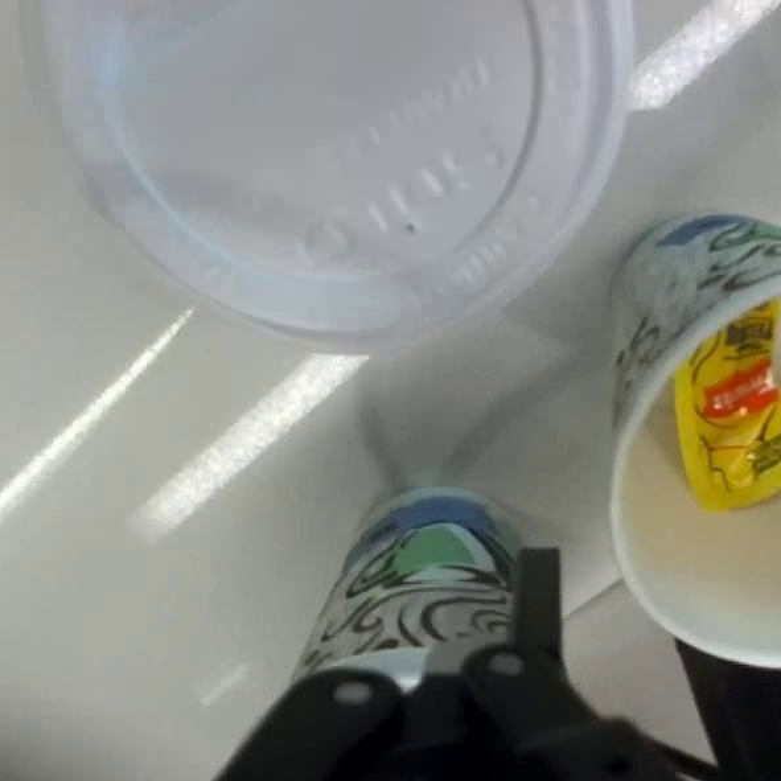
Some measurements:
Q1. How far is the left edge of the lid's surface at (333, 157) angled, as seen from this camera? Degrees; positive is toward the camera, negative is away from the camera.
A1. -7

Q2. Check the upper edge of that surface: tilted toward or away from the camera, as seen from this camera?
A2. toward

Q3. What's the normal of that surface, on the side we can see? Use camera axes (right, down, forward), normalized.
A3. x=-0.07, y=0.39, z=-0.92

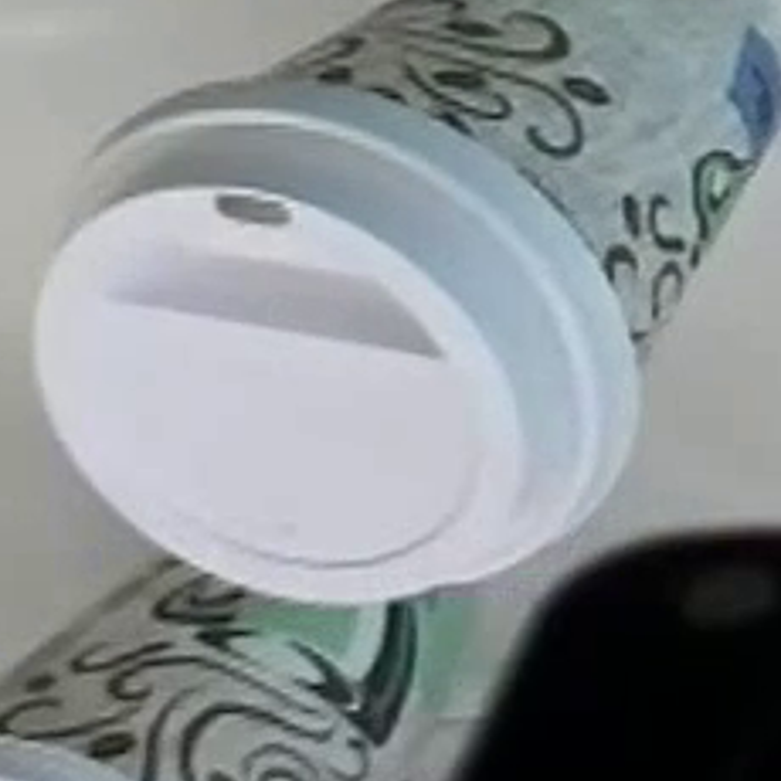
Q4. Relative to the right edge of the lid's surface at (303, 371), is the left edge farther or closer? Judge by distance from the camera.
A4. farther

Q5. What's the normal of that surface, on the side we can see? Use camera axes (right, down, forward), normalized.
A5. x=-0.46, y=0.54, z=-0.70

